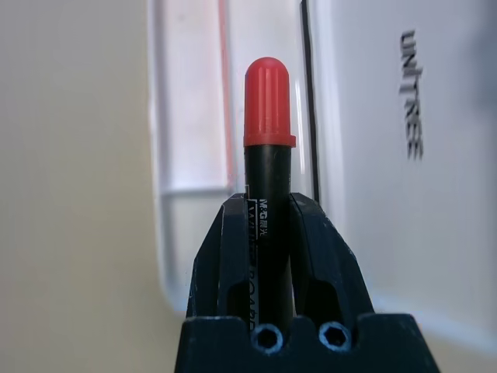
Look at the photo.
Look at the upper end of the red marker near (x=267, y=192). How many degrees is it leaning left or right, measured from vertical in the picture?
1 deg left
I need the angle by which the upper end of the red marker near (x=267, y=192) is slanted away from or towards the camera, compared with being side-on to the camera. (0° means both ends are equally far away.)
4 deg away
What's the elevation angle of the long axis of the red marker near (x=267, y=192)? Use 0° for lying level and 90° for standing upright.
1 deg
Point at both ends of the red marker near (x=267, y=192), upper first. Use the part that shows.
(x=264, y=57) and (x=271, y=330)
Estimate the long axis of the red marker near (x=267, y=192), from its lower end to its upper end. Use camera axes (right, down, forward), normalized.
[-0.02, -1.00, 0.08]
